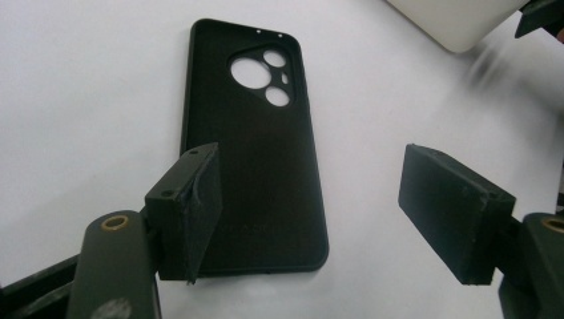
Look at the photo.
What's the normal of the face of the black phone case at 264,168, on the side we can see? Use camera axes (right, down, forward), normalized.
(0.31, -0.47, -0.83)
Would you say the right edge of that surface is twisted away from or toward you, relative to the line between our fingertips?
away
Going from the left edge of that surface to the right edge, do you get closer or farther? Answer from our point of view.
farther
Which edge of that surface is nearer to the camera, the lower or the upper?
lower
